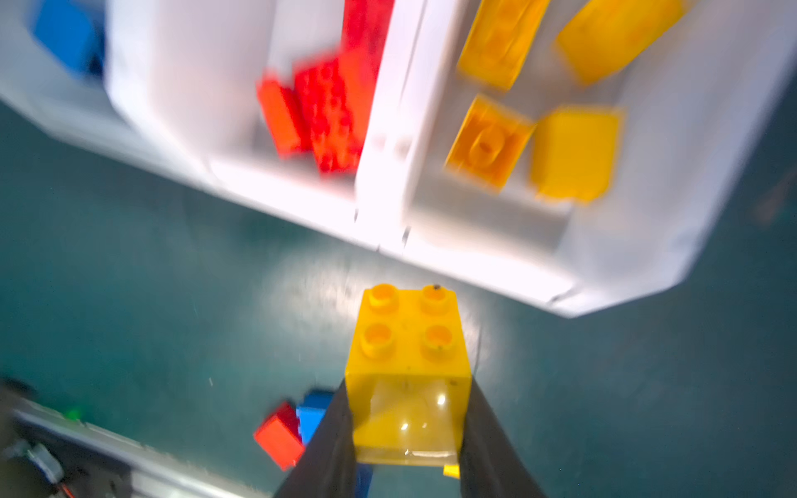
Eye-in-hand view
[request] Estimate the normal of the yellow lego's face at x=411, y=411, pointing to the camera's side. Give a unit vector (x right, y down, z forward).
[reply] x=-0.02, y=0.34, z=-0.94
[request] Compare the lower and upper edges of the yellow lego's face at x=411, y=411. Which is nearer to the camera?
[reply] the upper edge
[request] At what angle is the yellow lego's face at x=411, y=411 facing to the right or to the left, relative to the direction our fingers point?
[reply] to the left by 2°
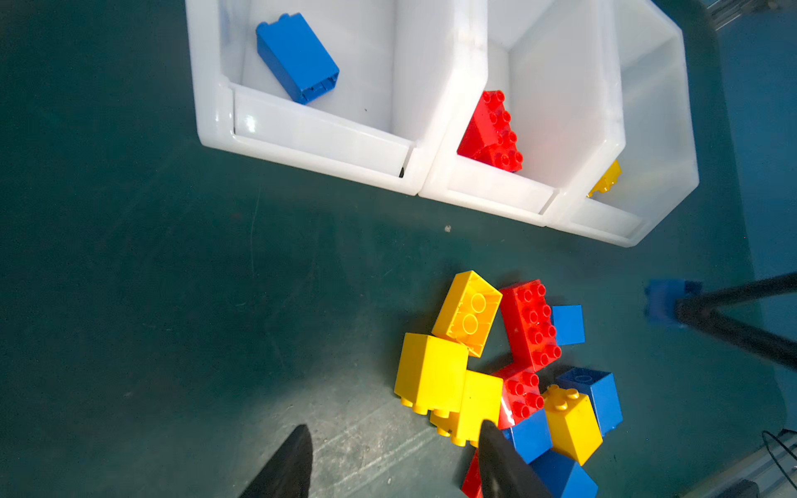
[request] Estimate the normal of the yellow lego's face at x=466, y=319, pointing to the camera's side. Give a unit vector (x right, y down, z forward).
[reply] x=0.41, y=-0.18, z=-0.90
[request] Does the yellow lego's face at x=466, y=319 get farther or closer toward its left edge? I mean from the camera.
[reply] closer
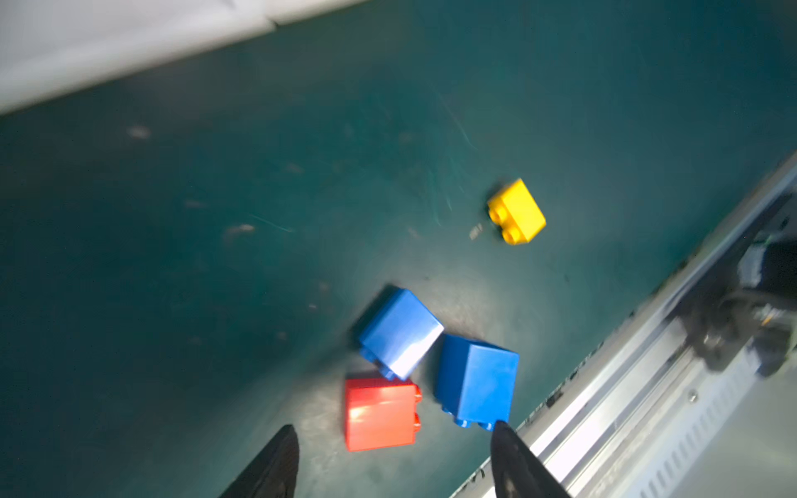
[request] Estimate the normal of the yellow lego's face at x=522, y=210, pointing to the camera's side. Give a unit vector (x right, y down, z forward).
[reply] x=0.26, y=-0.05, z=-0.96
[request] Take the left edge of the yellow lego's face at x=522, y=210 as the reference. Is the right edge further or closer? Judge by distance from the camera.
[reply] further
